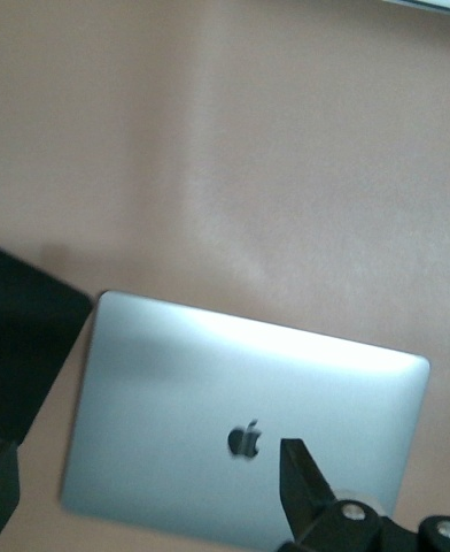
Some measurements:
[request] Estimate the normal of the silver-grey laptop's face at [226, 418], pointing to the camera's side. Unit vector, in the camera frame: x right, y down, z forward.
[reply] (0.10, 0.06, -0.99)
